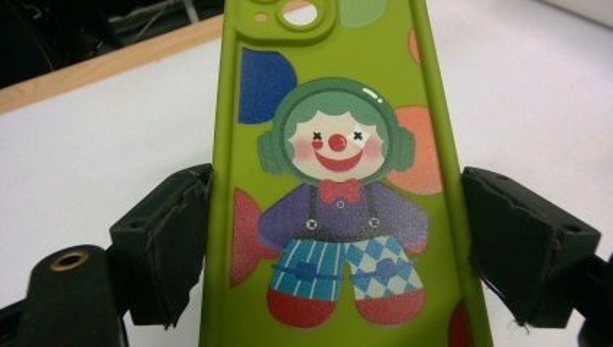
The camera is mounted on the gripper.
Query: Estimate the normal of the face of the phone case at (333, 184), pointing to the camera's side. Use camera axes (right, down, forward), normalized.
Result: [0.03, -0.31, -0.95]
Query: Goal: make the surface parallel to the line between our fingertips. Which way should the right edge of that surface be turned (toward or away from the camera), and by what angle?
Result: turn it toward the camera by 2°
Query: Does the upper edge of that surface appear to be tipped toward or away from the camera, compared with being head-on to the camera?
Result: away
